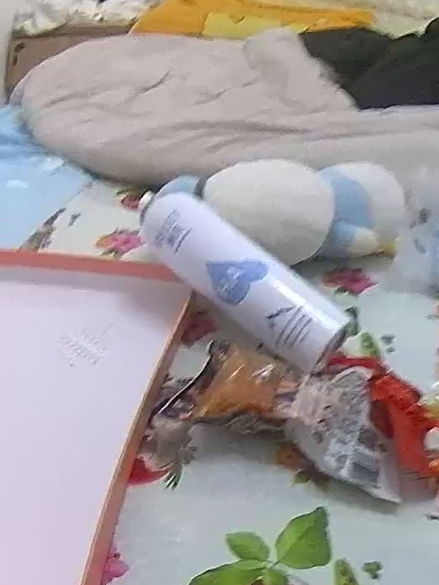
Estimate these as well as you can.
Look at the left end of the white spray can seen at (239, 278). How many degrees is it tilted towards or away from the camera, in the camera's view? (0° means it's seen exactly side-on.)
Away by 23 degrees.
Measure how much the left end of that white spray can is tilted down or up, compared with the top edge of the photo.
Up by 39 degrees.
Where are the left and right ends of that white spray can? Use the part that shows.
(148, 203) and (332, 354)
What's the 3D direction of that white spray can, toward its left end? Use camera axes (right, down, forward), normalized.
x=-0.71, y=-0.58, z=0.39
